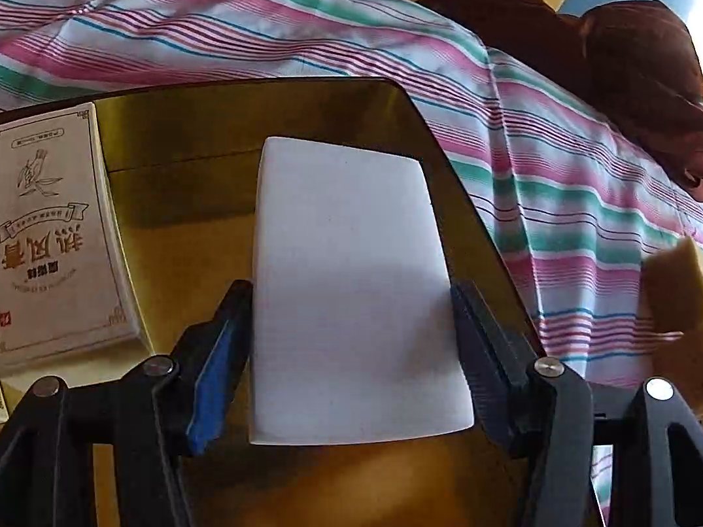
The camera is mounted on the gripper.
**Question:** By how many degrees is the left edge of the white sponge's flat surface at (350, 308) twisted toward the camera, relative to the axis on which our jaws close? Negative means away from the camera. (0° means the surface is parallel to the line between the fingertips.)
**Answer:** 13

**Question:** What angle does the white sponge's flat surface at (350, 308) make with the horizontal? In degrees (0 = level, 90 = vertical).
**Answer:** 8 degrees

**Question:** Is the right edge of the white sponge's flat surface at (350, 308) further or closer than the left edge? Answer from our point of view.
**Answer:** further

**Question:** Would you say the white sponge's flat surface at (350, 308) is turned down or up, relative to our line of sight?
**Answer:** up

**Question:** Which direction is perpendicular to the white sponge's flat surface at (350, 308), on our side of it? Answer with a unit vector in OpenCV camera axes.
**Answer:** x=0.23, y=-0.41, z=-0.88

